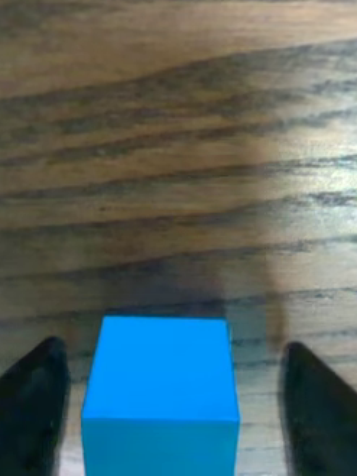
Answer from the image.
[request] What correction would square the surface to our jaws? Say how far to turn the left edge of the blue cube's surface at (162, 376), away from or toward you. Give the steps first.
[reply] Normal (right, down, forward): x=0.05, y=-0.86, z=-0.51
Line between the fingertips: x=1.00, y=0.02, z=0.01
Result: Turn it 1 degree away from me.
